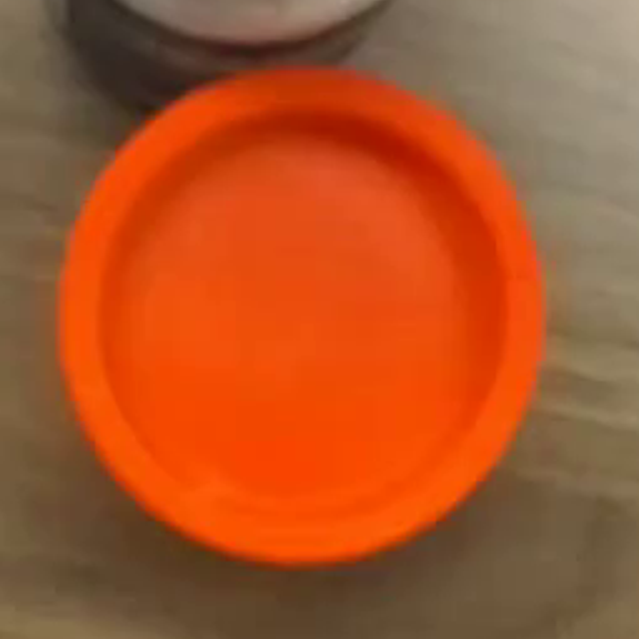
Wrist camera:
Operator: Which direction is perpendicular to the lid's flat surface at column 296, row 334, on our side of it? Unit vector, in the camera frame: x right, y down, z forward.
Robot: (0.10, -0.04, -0.99)
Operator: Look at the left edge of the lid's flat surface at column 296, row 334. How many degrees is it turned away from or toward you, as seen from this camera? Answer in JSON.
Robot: {"direction": "toward", "degrees": 5}
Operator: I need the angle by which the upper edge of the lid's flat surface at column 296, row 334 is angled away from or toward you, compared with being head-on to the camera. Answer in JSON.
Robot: {"direction": "away", "degrees": 2}
